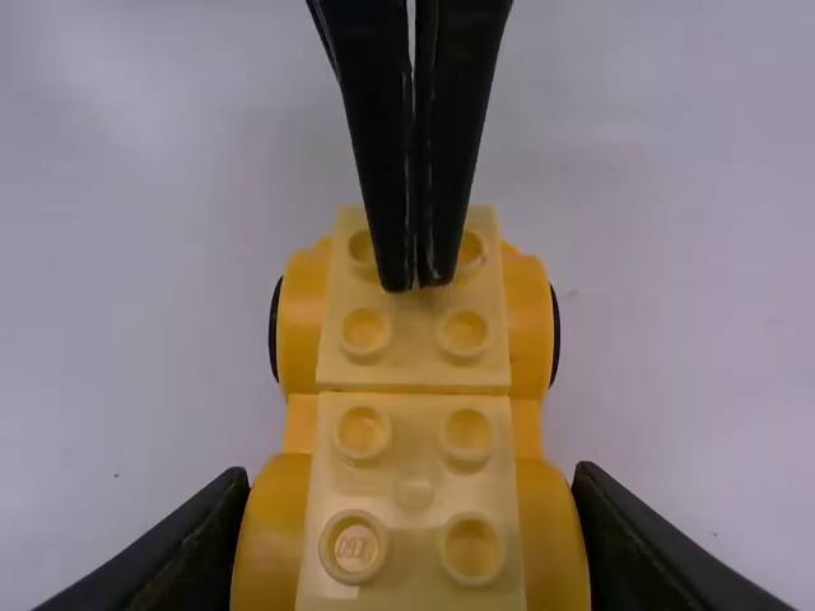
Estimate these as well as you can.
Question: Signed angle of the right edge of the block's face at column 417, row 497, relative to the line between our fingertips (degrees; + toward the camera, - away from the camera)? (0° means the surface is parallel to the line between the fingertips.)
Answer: 0

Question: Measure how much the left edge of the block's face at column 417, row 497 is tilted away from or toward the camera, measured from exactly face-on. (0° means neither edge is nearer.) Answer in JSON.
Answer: {"direction": "none", "degrees": 0}

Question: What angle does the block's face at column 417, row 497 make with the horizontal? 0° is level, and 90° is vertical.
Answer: 3 degrees.

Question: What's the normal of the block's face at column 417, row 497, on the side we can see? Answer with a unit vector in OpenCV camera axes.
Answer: [-0.02, -0.46, -0.89]

